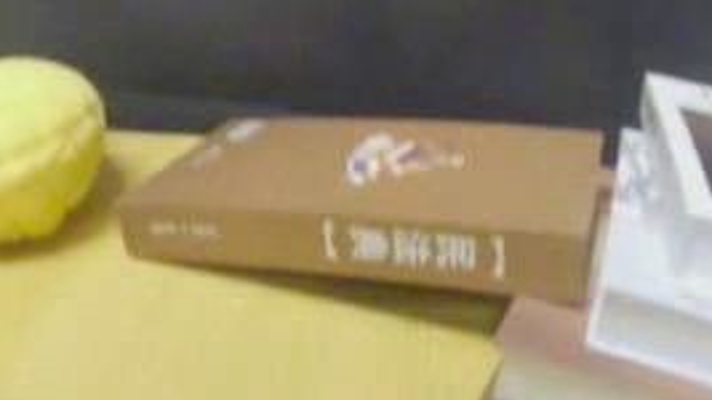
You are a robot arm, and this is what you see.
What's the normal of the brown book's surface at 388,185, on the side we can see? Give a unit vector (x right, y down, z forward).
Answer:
x=-0.09, y=-0.91, z=-0.40
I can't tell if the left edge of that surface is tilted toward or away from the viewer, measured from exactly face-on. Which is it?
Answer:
away
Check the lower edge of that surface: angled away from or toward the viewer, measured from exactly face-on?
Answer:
toward
